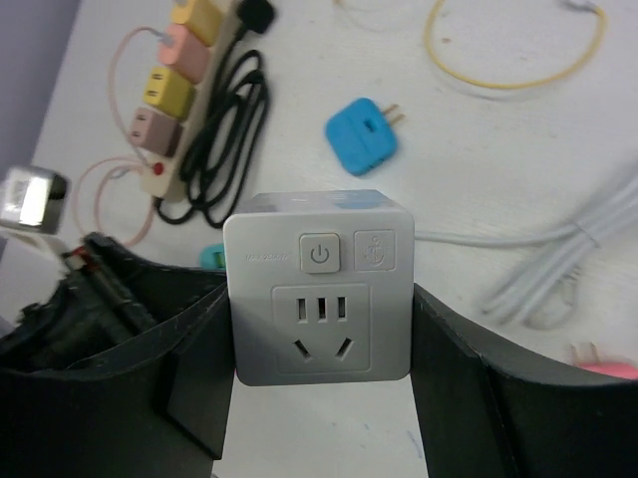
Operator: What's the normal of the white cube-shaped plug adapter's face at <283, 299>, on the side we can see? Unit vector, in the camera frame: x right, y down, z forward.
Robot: x=0.01, y=0.18, z=-0.98
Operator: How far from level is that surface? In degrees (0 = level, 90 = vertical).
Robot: 30°.
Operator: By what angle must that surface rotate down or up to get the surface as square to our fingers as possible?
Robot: Turn it down by 39°.
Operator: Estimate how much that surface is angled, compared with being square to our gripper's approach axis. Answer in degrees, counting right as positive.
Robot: 2
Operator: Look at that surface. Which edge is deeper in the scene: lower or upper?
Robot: Lower.
